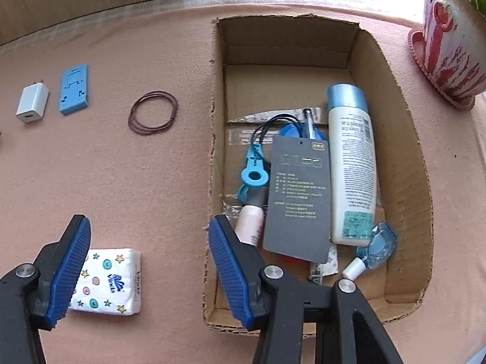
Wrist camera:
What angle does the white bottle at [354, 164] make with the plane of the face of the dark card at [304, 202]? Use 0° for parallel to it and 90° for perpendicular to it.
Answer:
5 degrees
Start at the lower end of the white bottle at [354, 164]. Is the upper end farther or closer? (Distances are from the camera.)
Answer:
farther
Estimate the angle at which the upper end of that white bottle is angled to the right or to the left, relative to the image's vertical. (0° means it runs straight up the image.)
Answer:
to the left by 3 degrees
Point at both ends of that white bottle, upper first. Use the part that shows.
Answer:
[344, 82] and [351, 246]
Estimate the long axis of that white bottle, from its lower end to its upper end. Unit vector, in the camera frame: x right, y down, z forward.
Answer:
[0.14, -0.94, 0.32]
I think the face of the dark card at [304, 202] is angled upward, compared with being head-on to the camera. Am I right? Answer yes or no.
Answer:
yes
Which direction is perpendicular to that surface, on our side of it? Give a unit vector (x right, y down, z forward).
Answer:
[0.01, -0.41, -0.91]
